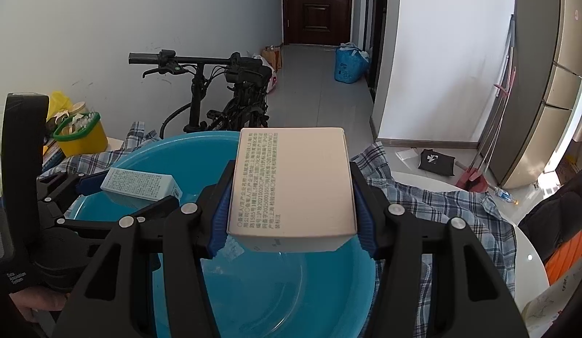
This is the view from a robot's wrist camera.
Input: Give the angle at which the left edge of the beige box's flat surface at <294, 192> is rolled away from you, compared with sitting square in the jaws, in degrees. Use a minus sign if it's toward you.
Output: 1
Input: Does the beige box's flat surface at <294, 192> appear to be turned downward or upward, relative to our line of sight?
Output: up
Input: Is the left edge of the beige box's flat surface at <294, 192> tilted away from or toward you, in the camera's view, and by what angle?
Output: 0°
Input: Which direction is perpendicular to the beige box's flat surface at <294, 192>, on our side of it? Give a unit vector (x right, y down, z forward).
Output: x=-0.02, y=-0.43, z=-0.90
